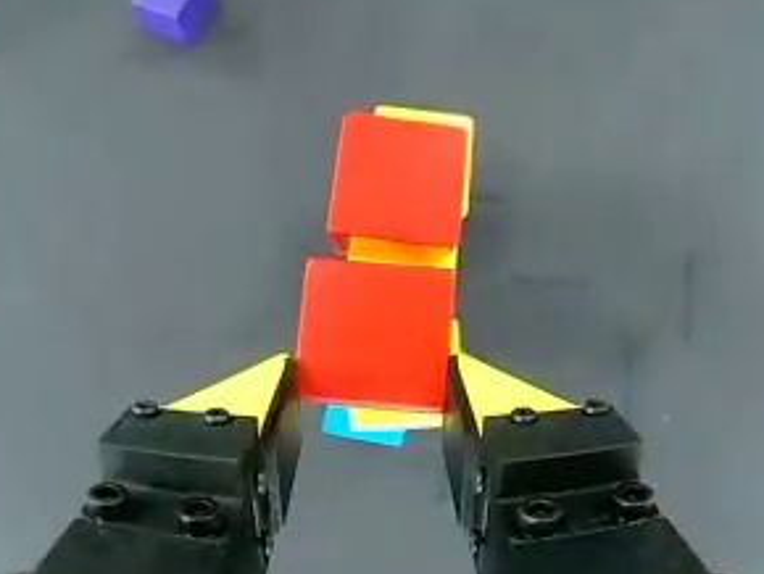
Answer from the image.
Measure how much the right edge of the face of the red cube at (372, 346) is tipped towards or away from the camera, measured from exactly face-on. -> away by 1°
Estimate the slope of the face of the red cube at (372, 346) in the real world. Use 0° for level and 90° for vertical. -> 9°
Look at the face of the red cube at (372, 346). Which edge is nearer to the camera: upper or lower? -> lower
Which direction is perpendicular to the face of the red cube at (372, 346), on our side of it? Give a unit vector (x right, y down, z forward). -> (0.03, -0.26, -0.96)
